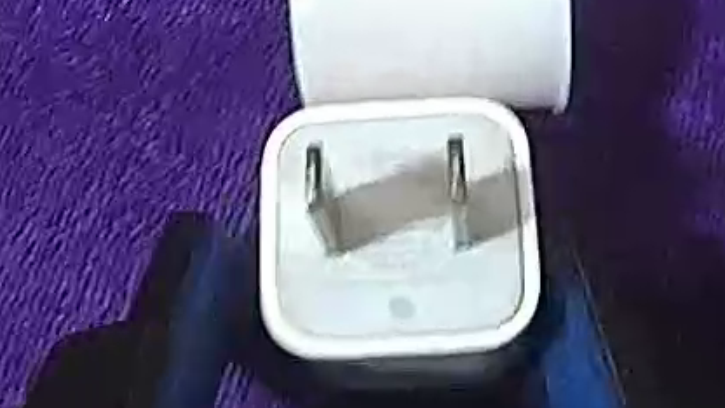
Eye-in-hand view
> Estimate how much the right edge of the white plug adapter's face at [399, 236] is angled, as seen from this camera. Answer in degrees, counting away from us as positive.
-3
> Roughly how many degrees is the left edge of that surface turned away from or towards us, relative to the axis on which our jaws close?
4 deg away.
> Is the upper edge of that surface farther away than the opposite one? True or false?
True.
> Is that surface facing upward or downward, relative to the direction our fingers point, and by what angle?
44 deg up.
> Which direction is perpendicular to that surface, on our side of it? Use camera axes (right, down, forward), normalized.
(-0.08, -0.28, -0.96)
